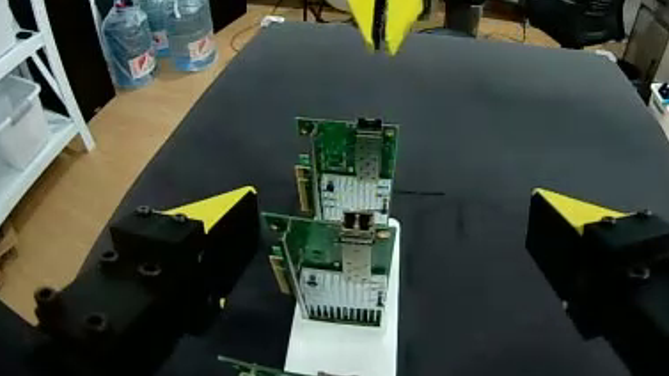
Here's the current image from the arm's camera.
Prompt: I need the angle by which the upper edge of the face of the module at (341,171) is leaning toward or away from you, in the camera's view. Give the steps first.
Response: Normal (right, down, forward): [-0.18, 0.69, -0.70]
Result: 42 degrees toward me

